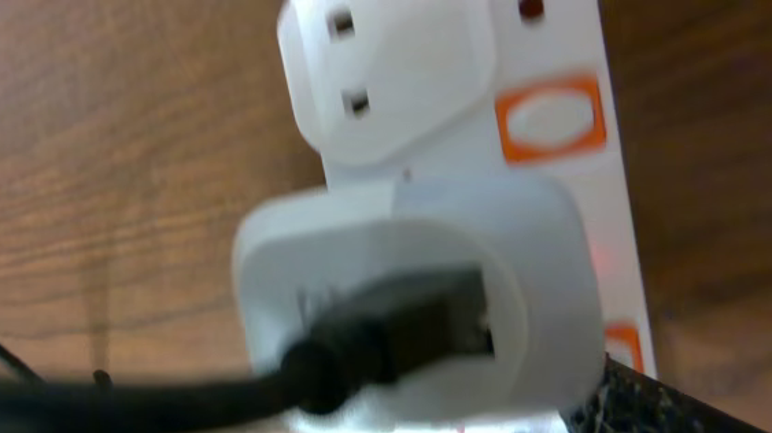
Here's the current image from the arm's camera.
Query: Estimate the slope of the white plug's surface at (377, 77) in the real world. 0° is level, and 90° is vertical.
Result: 2 degrees
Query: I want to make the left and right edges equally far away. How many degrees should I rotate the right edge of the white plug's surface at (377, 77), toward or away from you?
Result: Turn it 16 degrees away from me
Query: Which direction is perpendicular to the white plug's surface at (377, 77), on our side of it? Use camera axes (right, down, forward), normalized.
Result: (-0.25, 0.04, -0.97)
